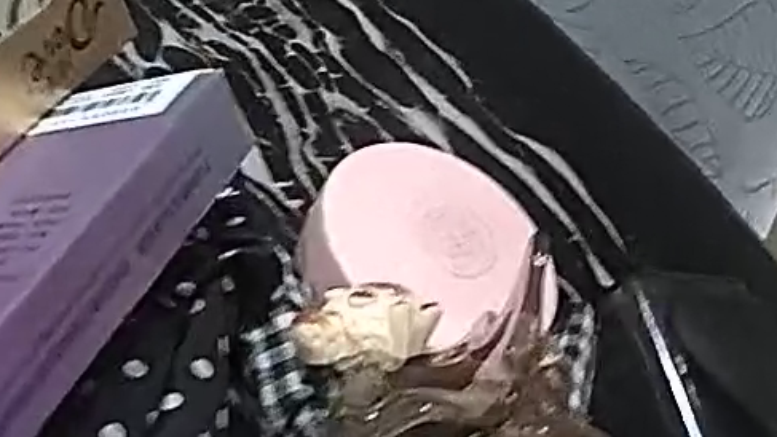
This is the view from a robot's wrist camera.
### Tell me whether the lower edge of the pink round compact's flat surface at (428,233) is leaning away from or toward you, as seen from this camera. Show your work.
Normal (right, down, forward): [0.40, -0.64, -0.66]
Result: Toward

